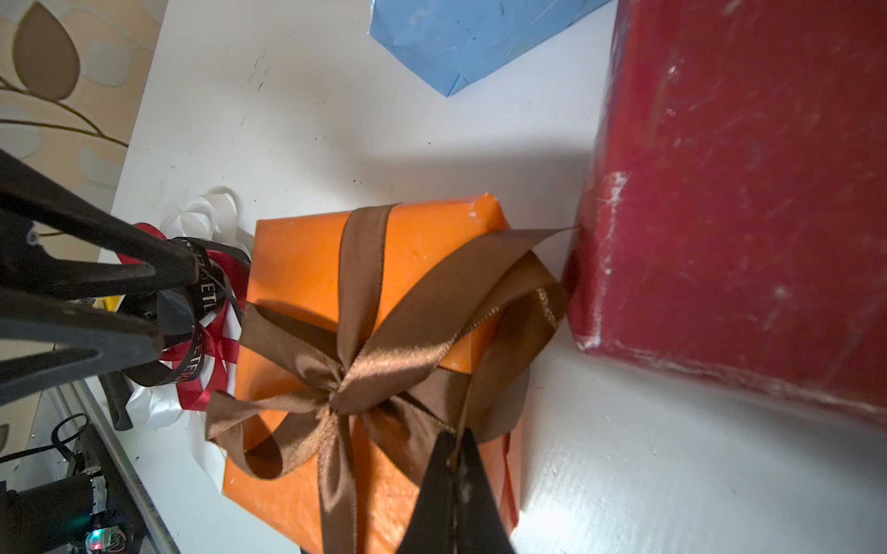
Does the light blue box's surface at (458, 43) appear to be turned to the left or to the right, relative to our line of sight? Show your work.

Normal (right, down, forward): [0.17, 0.97, -0.17]
Result: Right

